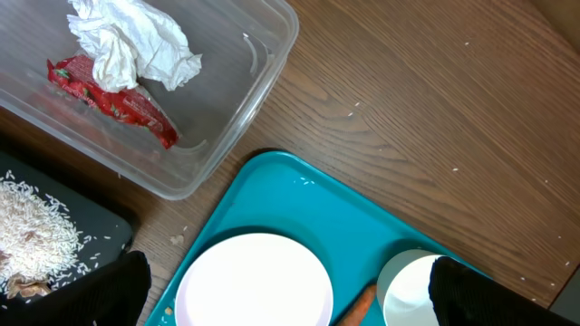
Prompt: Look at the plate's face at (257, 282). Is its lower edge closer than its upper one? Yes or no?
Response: no

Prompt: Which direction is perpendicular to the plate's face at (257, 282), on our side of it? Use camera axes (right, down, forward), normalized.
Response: x=0.14, y=0.16, z=-0.98

